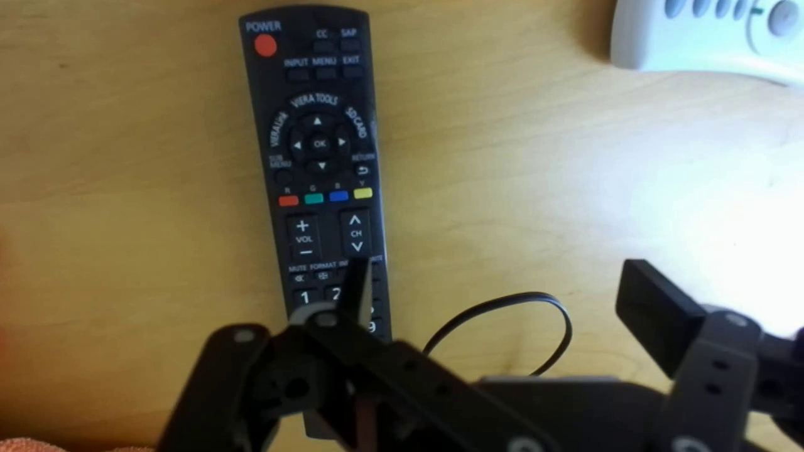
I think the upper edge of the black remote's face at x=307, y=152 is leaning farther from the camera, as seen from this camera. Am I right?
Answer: no
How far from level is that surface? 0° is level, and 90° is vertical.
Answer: 1°
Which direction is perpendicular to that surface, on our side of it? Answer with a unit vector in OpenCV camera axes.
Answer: [0.18, 0.32, -0.93]
